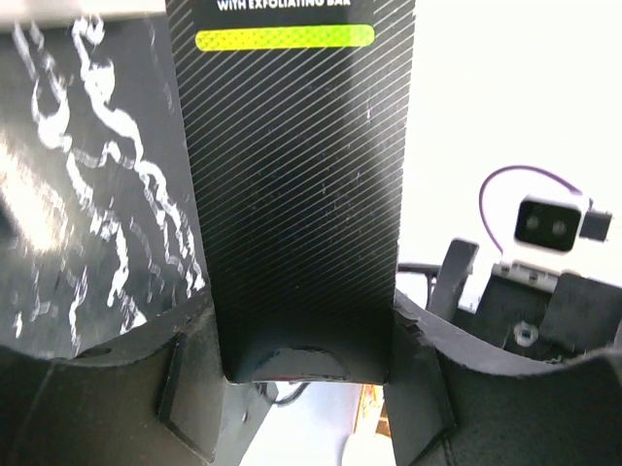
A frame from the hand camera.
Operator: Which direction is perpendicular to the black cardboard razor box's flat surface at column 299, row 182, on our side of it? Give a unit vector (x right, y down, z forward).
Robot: x=-0.05, y=0.38, z=-0.92
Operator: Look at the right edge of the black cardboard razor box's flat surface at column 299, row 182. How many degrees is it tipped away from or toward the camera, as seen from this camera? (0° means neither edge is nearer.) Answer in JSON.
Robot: {"direction": "toward", "degrees": 4}
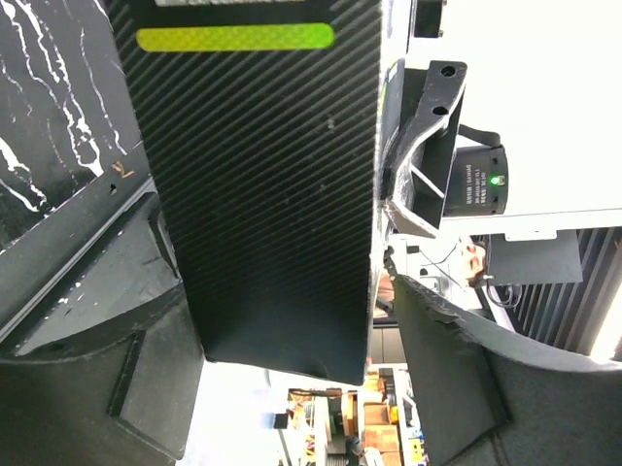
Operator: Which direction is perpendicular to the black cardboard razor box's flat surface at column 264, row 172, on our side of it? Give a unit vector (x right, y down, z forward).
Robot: x=-0.18, y=0.54, z=-0.82
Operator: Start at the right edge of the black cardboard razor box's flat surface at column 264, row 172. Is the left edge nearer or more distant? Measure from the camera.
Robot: more distant
